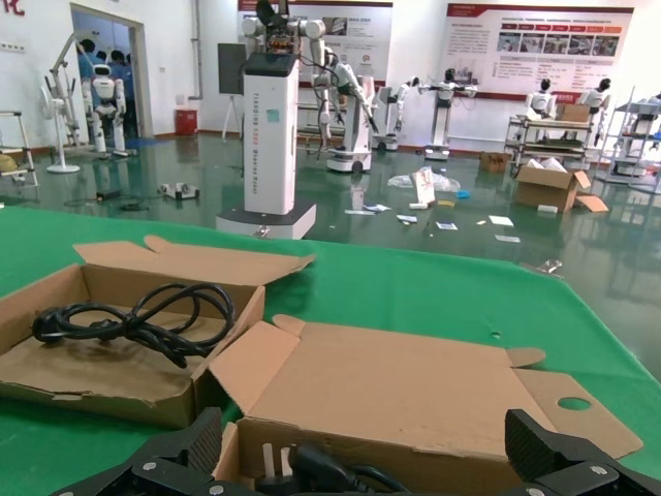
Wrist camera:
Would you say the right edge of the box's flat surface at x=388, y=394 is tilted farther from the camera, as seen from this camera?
Yes
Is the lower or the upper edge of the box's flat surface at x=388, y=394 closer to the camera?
The lower edge
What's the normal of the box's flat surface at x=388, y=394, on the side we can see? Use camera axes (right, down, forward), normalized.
(0.10, -0.98, -0.16)
